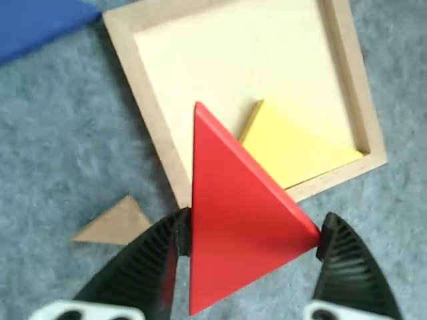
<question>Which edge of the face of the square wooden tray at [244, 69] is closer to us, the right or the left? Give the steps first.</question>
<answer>Normal (right, down, forward): (0.18, 0.12, -0.98)
Result: Left.</answer>
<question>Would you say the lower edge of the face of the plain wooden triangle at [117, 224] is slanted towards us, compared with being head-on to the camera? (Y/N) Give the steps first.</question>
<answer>Normal (right, down, forward): (0.19, 0.11, -0.97)
Result: N</answer>
